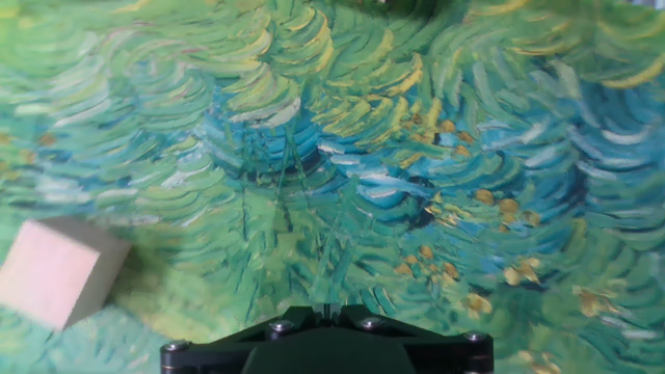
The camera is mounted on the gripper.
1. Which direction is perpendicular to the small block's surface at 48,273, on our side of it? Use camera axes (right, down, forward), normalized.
(0.06, -0.07, -1.00)
